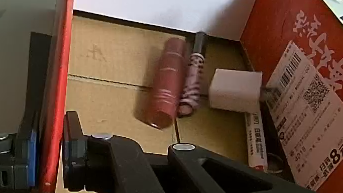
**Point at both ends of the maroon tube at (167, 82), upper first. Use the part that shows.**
(176, 37) and (157, 128)

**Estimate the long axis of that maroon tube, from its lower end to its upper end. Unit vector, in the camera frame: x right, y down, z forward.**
(0.12, -0.66, 0.74)

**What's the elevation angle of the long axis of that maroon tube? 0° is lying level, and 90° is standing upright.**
1°

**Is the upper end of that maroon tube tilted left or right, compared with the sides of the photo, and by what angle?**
right by 12°

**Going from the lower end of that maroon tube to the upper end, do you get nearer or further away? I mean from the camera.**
further away

